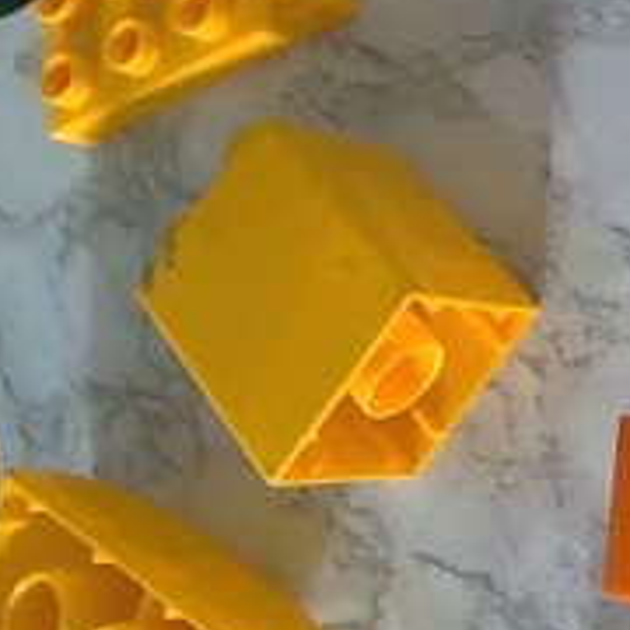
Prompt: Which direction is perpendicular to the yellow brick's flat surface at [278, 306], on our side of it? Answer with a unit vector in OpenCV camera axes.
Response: (-0.64, -0.07, -0.77)

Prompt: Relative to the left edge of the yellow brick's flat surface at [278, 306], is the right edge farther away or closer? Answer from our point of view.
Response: closer

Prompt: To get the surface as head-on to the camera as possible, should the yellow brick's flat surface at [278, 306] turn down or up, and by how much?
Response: turn it down by 6 degrees

